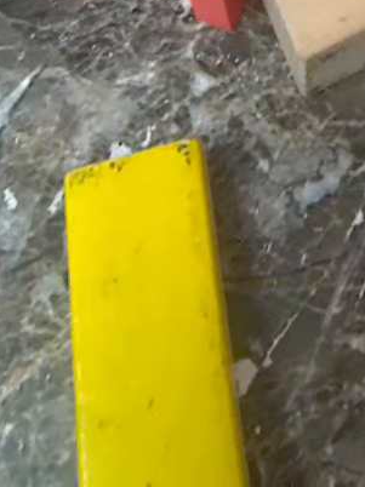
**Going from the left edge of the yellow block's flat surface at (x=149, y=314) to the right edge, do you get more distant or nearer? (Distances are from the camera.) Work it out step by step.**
Normal (right, down, forward): [-0.15, -0.13, -0.98]
Result: nearer

